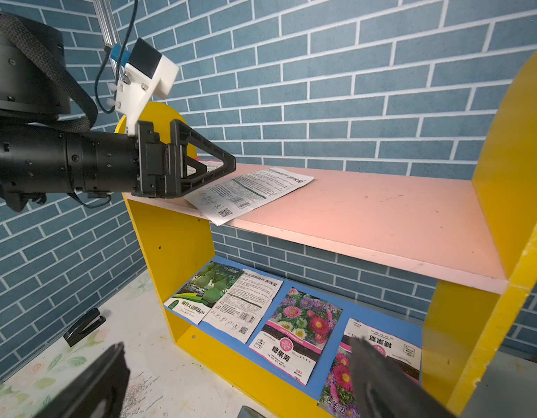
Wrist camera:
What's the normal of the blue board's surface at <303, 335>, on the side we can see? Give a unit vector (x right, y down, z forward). [-0.04, -0.89, -0.45]
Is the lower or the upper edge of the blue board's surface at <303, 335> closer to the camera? The lower edge
